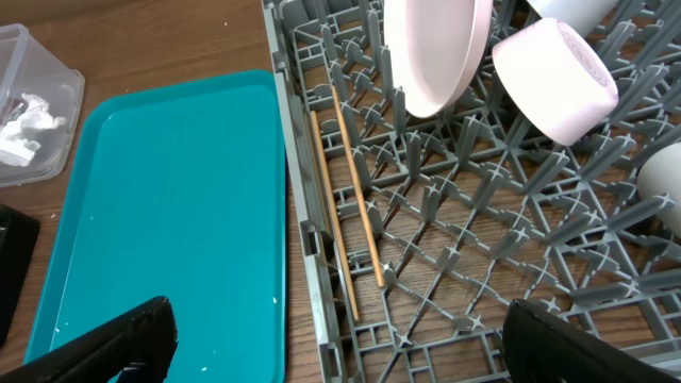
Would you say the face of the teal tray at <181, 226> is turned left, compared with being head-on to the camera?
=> yes
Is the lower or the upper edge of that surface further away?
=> upper
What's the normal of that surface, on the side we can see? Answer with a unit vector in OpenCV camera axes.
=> (-0.18, -0.35, -0.92)
